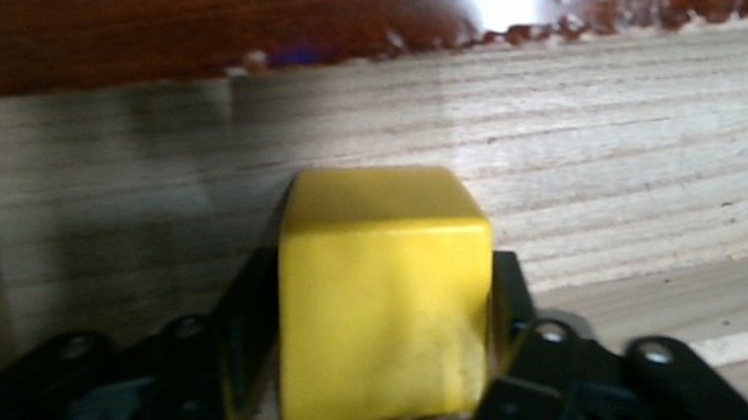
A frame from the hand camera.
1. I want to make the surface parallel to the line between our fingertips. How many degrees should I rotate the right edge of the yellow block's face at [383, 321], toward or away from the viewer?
turn it 6 deg toward the viewer
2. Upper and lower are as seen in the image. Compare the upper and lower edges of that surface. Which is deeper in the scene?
the lower edge
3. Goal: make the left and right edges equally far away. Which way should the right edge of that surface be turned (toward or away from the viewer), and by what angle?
turn it 3 deg toward the viewer
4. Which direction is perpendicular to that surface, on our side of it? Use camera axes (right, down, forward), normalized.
(0.03, 0.29, -0.96)
